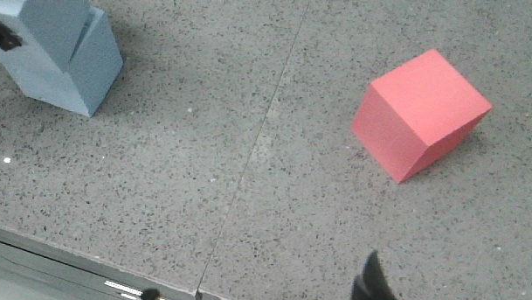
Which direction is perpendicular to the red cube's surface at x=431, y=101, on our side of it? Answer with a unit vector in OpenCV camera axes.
x=0.06, y=-0.49, z=-0.87
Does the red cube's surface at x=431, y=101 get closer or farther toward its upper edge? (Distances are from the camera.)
farther
